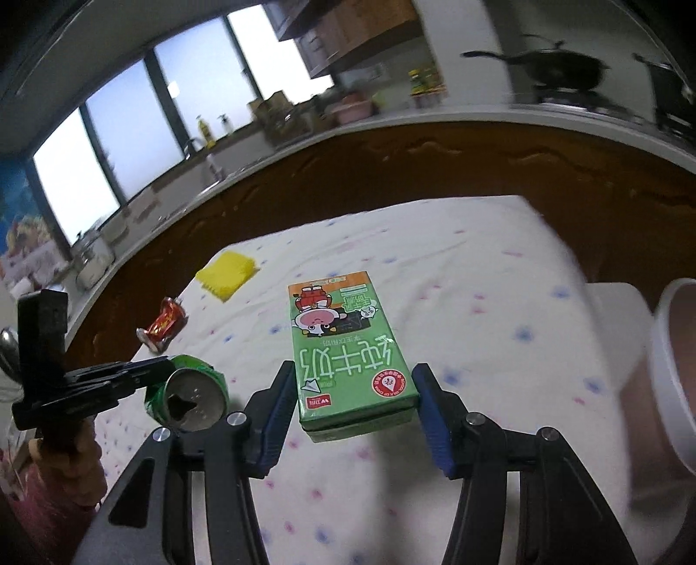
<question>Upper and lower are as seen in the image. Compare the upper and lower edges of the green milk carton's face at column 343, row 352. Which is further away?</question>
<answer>Upper.</answer>
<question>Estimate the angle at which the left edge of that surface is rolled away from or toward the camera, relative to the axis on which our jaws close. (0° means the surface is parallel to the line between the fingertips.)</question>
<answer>Away by 4°.</answer>
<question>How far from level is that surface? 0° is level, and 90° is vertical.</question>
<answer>15°.</answer>
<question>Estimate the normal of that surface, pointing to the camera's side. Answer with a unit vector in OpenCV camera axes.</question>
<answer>(-0.09, -0.77, -0.64)</answer>
